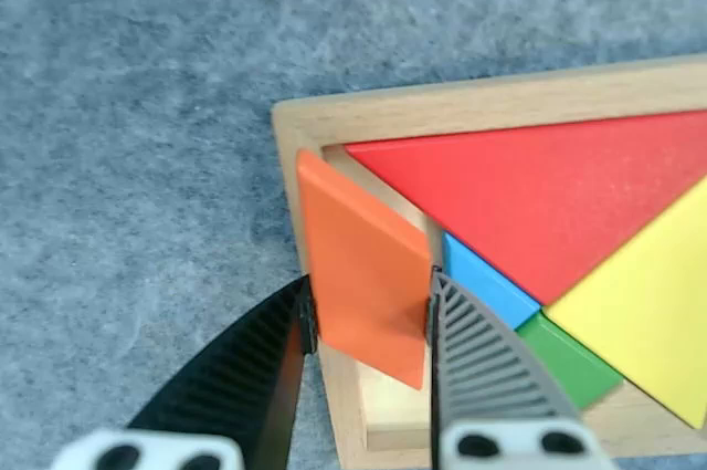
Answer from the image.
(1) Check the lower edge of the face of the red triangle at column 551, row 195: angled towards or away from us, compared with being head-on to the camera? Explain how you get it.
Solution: Normal (right, down, forward): (-0.06, 0.45, -0.89)
Result: away from us
